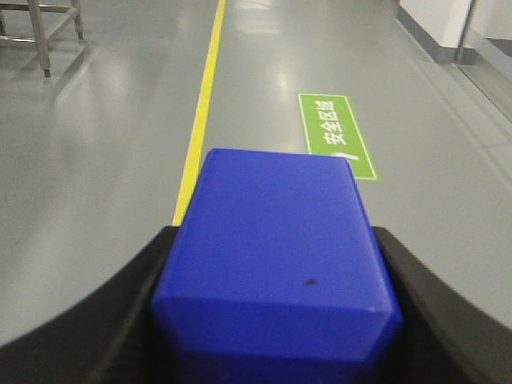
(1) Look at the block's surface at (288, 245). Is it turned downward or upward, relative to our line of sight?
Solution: Up
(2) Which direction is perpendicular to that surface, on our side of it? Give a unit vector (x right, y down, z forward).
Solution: [0.04, -0.87, -0.48]
